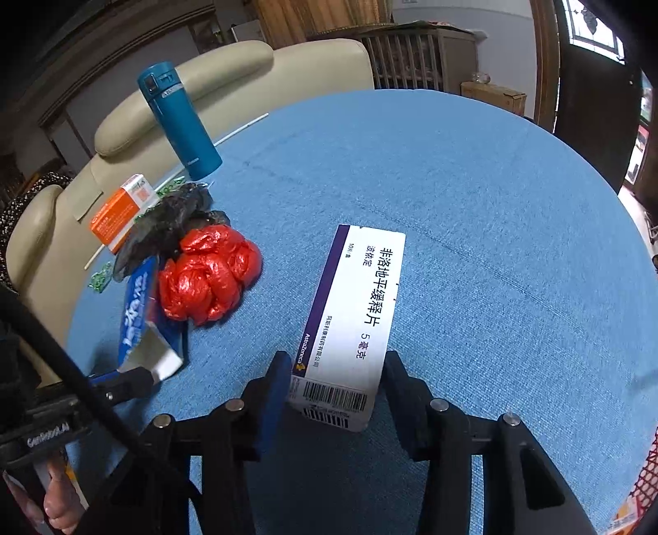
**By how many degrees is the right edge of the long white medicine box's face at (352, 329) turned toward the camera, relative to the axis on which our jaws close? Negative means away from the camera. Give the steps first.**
Normal (right, down, forward): [-0.17, -0.56, -0.81]
Line between the fingertips: [1.00, 0.00, -0.01]
Result: 9

